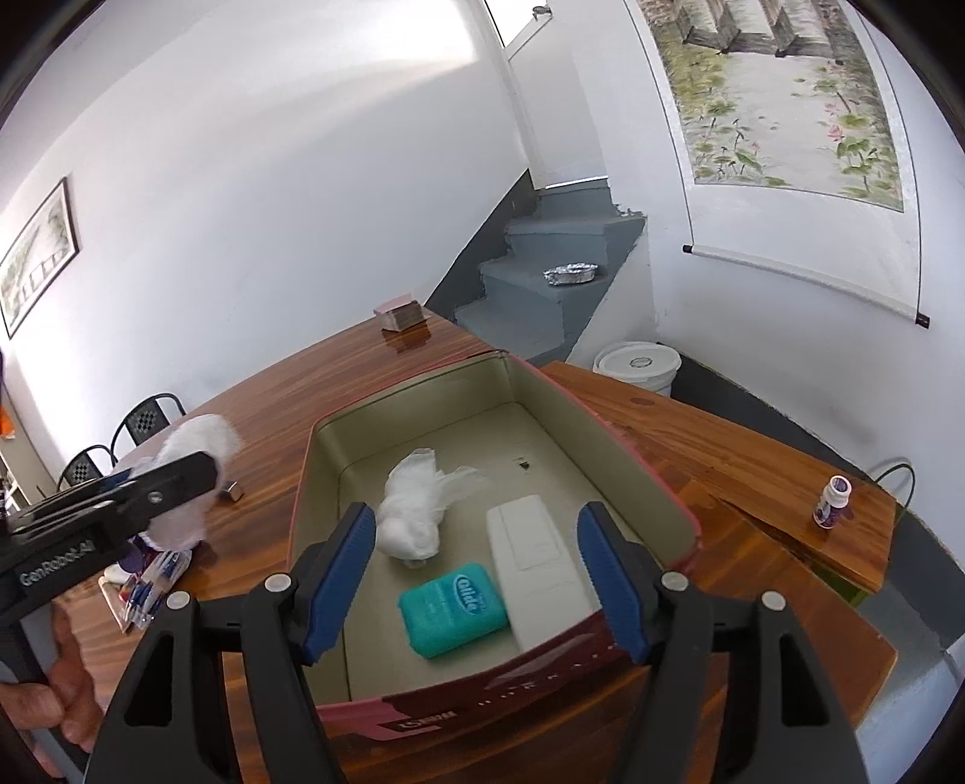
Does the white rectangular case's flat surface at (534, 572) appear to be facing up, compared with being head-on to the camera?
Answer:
yes
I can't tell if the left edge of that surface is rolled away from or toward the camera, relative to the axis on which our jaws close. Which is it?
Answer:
away from the camera
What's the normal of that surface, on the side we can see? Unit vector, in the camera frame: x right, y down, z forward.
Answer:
x=-0.27, y=-0.84, z=-0.47
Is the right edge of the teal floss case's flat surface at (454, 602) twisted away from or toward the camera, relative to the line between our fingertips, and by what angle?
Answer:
14° toward the camera
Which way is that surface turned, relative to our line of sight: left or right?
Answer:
left
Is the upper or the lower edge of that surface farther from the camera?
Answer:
the upper edge
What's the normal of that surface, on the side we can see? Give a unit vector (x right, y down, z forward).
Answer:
x=-0.22, y=-0.85, z=-0.48
